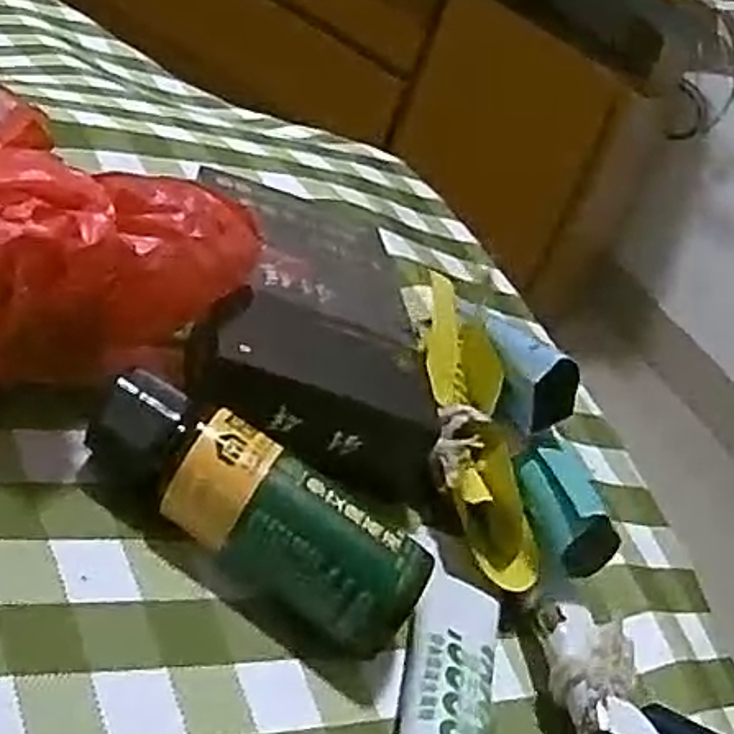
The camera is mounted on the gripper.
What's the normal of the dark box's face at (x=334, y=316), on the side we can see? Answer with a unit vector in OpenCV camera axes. [0.44, -0.74, -0.51]
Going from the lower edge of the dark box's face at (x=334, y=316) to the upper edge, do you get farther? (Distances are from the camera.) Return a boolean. True
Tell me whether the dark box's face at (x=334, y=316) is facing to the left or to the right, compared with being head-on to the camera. To the right
